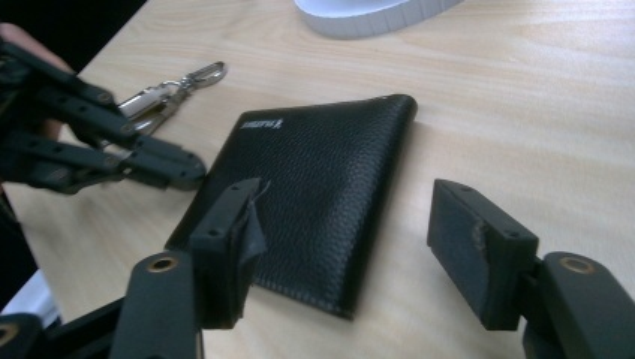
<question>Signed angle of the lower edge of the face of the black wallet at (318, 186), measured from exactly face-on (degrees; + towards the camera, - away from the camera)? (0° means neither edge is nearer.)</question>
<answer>31</answer>
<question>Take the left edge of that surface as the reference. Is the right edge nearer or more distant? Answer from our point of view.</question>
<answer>nearer</answer>
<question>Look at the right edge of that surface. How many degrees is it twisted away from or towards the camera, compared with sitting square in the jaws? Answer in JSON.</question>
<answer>{"direction": "towards", "degrees": 26}</answer>
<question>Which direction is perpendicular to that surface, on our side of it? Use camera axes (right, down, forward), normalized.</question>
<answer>(-0.43, -0.49, -0.76)</answer>
